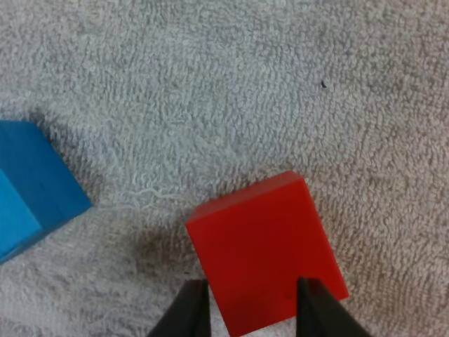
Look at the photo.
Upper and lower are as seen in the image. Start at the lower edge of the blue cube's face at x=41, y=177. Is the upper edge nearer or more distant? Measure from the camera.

more distant

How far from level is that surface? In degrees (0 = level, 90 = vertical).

87 deg

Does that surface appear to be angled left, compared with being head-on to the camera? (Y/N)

N

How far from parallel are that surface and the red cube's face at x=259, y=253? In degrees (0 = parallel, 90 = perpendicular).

86 deg

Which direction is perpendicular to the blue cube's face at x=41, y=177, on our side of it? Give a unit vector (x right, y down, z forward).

[0.85, -0.51, -0.14]

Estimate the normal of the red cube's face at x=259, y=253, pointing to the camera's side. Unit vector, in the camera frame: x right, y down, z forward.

[-0.03, 0.08, -1.00]

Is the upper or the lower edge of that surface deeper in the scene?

the lower edge

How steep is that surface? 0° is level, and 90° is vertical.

1 deg

